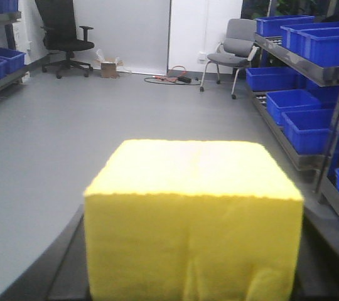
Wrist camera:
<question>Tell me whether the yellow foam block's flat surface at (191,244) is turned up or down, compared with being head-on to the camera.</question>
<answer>down</answer>
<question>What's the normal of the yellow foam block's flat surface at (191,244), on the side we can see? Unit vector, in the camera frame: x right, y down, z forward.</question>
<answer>[-0.05, 0.32, -0.94]</answer>
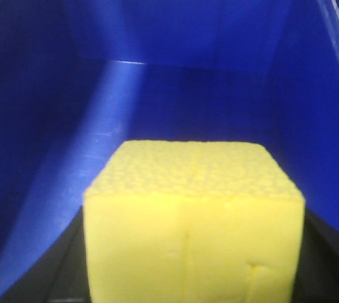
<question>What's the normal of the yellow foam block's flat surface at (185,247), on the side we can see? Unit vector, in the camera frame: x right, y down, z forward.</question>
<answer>[0.01, 0.19, -0.98]</answer>
